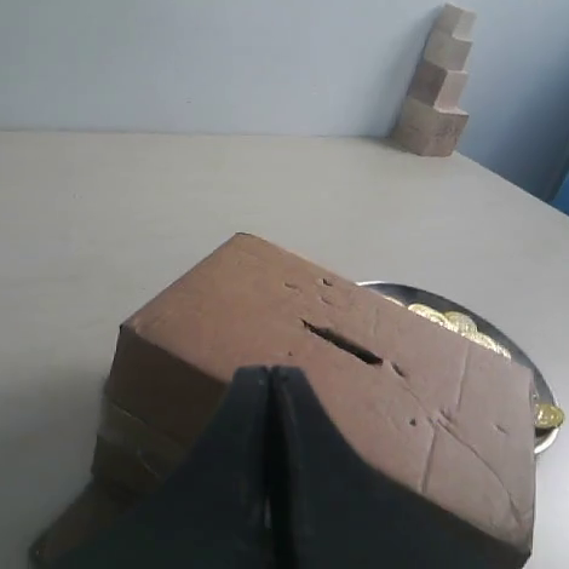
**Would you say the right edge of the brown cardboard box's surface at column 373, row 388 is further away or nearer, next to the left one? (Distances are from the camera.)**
Further away

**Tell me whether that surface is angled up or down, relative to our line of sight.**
Up

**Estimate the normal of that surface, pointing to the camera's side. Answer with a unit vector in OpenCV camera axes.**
(0.30, -0.80, -0.52)

